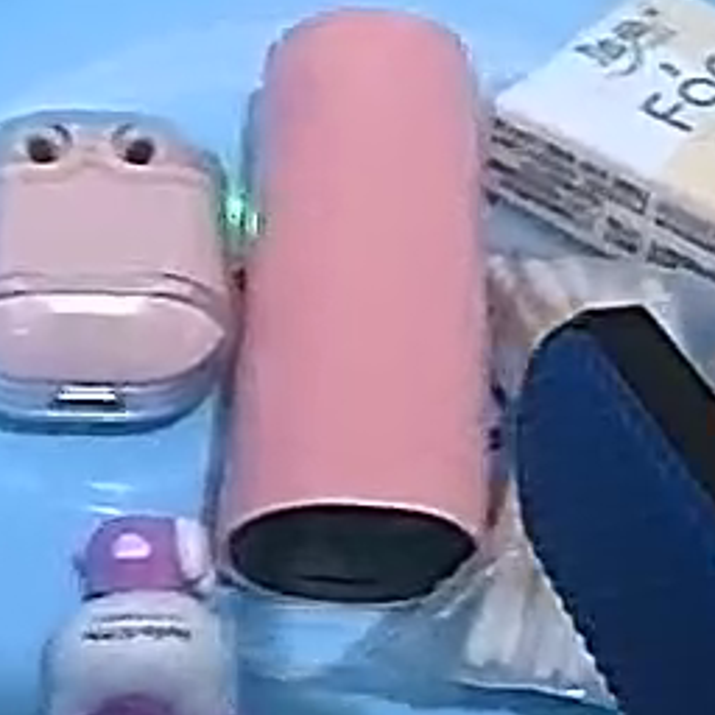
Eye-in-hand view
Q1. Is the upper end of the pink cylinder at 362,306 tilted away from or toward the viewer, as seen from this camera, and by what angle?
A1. 35° away from the viewer

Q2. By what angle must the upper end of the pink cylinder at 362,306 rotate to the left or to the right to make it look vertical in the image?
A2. turn it 4° to the left

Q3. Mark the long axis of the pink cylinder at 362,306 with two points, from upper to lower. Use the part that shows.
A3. 376,9 and 336,600

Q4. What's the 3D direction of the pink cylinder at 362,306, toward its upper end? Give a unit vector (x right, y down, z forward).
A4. (0.05, -0.85, 0.53)

